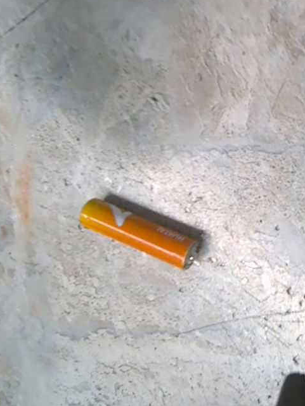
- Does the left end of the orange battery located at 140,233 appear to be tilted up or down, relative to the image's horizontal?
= up
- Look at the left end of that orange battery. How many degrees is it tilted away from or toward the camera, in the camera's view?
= away from the camera by 25 degrees
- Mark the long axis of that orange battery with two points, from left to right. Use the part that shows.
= 82,207 and 193,258
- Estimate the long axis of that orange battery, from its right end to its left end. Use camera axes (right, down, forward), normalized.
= (-0.82, -0.38, 0.42)
